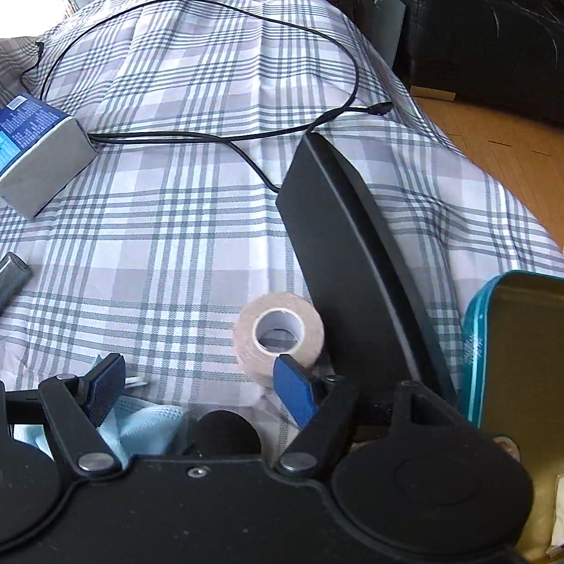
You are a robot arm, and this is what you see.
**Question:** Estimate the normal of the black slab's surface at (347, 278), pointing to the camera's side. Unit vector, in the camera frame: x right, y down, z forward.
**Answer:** (-0.90, 0.13, -0.41)

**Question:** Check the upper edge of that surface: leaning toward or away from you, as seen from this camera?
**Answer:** Toward.

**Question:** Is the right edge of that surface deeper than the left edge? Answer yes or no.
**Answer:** No.

